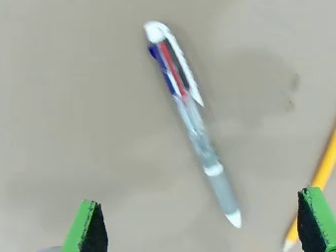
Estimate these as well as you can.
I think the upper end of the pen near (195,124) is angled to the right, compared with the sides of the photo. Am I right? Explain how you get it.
Ends: upper (155,19); lower (235,229)
Result: No

